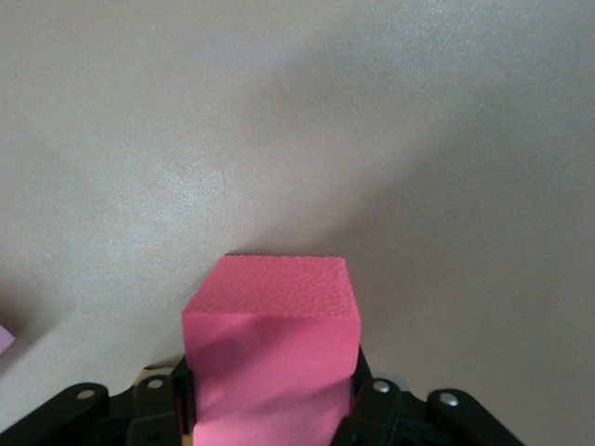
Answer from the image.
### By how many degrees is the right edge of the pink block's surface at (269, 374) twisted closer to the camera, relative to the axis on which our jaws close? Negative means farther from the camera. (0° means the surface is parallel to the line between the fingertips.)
2

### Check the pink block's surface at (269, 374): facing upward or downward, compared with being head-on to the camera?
Downward

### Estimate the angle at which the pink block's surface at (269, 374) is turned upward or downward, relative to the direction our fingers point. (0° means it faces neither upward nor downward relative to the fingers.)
11° downward

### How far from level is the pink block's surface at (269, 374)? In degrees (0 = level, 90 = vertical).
4°

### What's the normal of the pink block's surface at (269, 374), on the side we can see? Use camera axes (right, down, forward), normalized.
x=-0.03, y=0.26, z=-0.96

